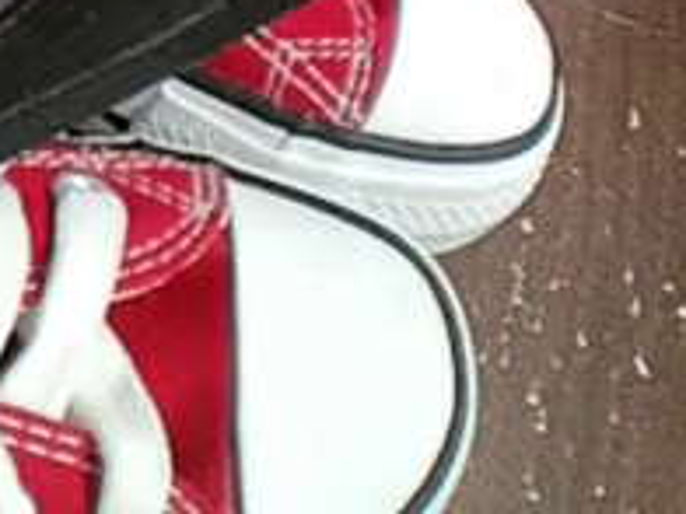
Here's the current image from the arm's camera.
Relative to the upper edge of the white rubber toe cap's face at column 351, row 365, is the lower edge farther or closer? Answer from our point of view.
Closer.
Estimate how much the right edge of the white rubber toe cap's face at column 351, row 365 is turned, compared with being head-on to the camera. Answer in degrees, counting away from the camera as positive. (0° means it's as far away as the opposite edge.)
36
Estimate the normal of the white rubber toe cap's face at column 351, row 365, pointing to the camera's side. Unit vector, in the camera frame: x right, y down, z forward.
[0.55, -0.35, -0.76]
